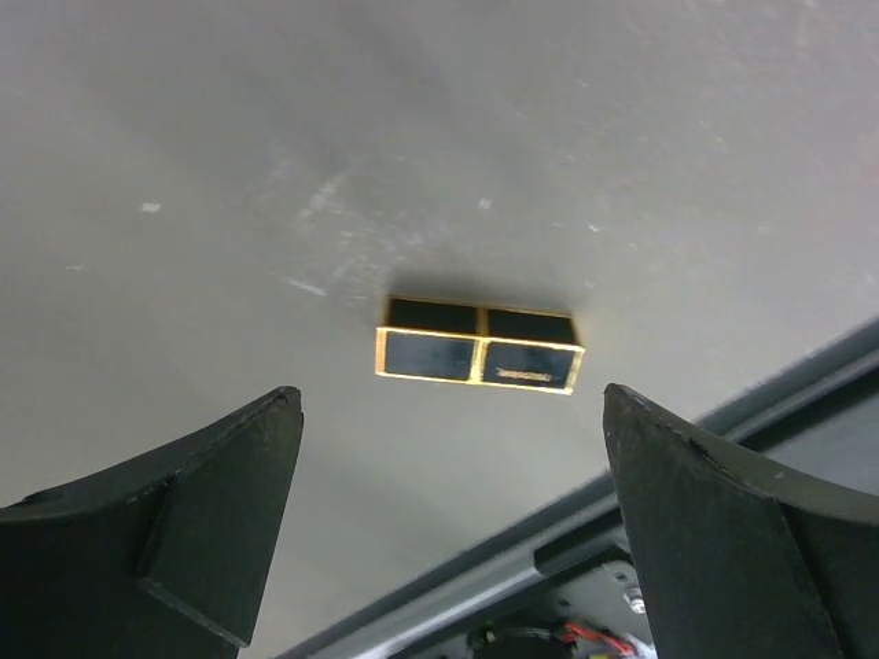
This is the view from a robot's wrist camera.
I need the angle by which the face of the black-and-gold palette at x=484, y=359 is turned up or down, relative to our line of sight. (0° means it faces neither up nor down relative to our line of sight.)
Down by 36°
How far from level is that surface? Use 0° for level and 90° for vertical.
1°
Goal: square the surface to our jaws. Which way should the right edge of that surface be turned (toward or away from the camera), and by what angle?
0°
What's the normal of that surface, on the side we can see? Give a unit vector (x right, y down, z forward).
(-0.03, 0.55, -0.84)
